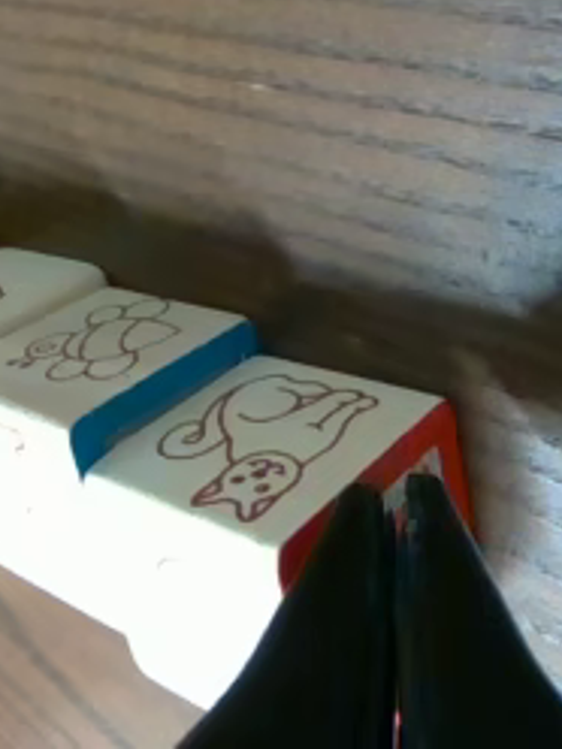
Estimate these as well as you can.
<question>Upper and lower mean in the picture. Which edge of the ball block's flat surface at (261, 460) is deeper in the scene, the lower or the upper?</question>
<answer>upper</answer>
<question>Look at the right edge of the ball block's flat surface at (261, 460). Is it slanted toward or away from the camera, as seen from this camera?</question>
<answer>toward</answer>
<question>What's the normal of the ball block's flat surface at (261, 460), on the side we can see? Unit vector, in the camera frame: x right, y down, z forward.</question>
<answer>[-0.21, -0.84, -0.51]</answer>
